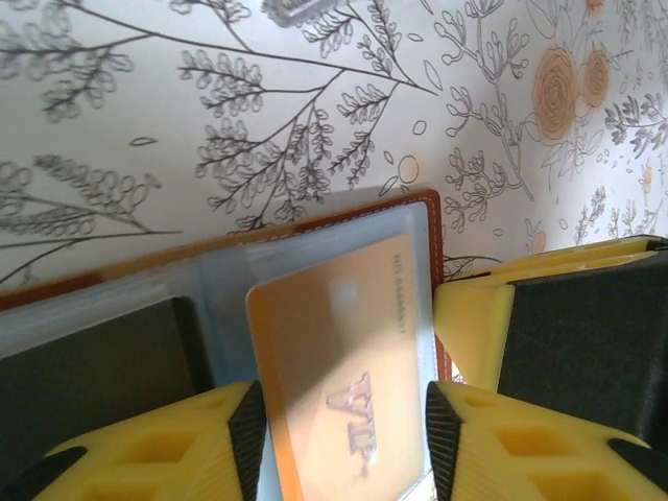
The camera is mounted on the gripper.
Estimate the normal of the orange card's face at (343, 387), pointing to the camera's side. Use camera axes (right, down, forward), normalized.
(0.64, 0.11, -0.76)
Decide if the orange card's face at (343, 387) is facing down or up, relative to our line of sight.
down
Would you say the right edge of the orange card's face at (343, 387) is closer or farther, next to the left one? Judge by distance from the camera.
farther
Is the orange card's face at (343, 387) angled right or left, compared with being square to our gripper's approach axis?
right
